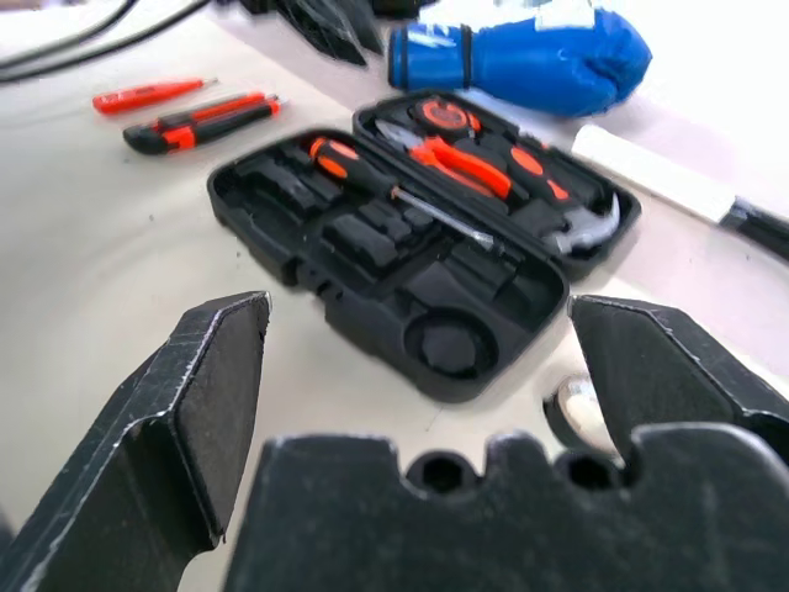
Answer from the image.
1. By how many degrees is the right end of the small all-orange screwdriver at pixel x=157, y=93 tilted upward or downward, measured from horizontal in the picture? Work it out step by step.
Ends: right x=216, y=79; left x=94, y=107
Result: 13° up
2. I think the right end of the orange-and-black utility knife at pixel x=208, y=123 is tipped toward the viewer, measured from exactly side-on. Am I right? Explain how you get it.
Ends: right x=282, y=98; left x=129, y=149
Axis, left to right (right, down, forward): x=0.62, y=-0.50, z=0.61
Result: no
